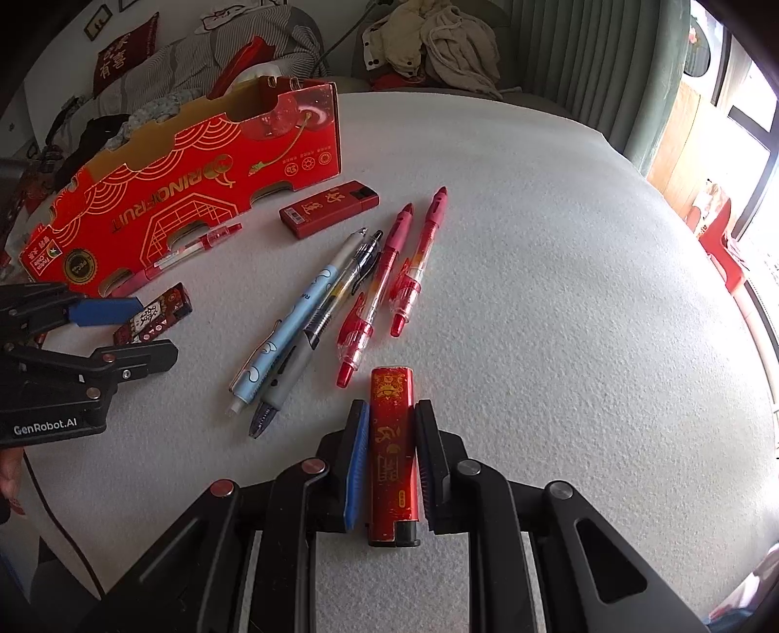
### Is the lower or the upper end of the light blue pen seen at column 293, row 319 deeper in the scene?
the upper end

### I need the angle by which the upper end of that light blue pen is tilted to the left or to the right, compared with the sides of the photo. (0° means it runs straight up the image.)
to the right by 37°

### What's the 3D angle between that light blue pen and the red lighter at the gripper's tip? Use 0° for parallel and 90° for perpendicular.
27°

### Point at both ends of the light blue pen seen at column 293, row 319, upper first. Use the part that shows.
column 367, row 229 and column 226, row 413

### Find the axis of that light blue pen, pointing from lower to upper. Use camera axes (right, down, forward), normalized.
(0.44, -0.73, 0.53)

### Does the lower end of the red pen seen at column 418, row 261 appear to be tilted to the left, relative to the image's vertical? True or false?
true

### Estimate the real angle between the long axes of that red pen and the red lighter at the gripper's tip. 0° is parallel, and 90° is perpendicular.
19°

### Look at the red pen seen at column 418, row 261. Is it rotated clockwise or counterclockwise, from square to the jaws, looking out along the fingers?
clockwise

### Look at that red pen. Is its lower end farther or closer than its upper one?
closer

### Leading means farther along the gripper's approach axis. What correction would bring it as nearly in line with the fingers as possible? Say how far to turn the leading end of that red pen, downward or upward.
turn it downward by 44°

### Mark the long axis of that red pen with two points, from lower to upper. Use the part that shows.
column 390, row 335 and column 446, row 187

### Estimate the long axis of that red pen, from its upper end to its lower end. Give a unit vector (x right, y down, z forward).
(-0.31, 0.79, -0.54)

